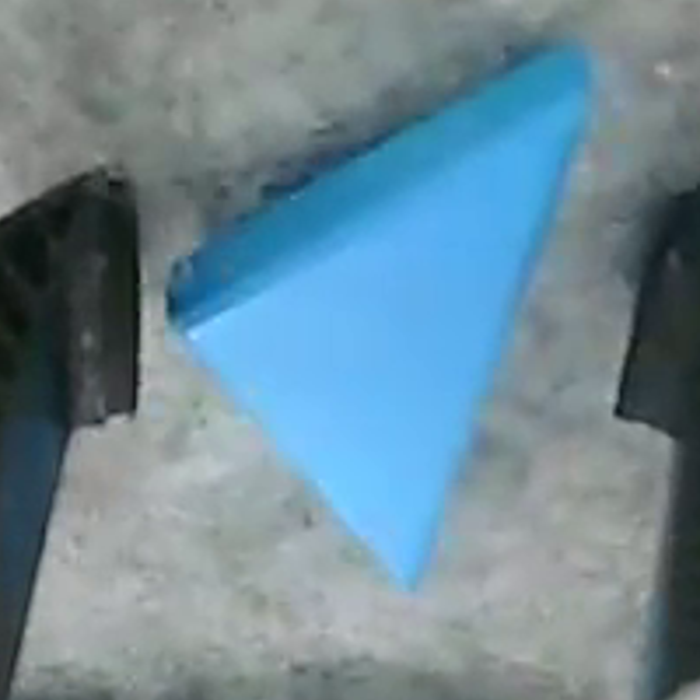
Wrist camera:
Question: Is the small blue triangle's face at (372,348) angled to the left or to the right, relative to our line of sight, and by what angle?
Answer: Right by 7°.

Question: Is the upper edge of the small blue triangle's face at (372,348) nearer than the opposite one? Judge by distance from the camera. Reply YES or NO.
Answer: YES

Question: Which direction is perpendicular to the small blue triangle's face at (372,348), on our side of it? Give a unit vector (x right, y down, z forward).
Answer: (0.09, 0.63, -0.77)

